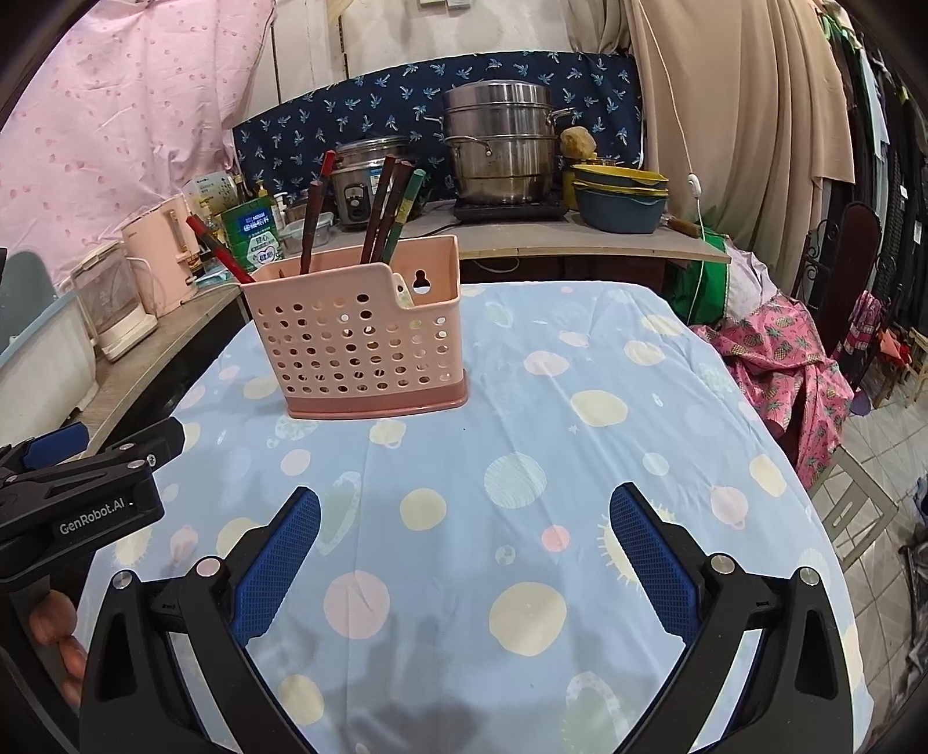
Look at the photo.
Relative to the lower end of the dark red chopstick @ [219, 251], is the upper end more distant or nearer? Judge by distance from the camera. Nearer
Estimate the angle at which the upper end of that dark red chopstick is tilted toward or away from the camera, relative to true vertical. Toward by 1 deg
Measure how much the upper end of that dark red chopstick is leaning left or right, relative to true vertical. Left by 23 deg
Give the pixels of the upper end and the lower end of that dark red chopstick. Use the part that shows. [188, 216] and [251, 285]
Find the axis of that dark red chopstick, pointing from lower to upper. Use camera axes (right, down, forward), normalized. [-0.36, -0.55, -0.75]
